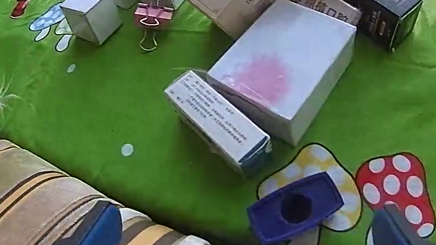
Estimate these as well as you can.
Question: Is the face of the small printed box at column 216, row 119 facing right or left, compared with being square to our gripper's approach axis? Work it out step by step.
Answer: Normal (right, down, forward): [-0.19, -0.46, -0.86]
Fingers: [0.08, -0.29, 0.95]
Result: Left

